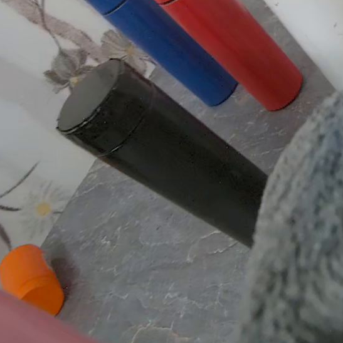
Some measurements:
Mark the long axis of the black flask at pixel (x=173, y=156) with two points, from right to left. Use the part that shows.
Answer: (x=265, y=222) and (x=74, y=83)
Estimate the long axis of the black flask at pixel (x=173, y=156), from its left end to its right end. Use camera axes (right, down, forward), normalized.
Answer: x=0.71, y=0.49, z=0.51
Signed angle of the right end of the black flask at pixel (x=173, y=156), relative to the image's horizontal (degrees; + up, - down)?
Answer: -36
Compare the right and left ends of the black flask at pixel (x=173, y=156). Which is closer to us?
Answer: The left end.
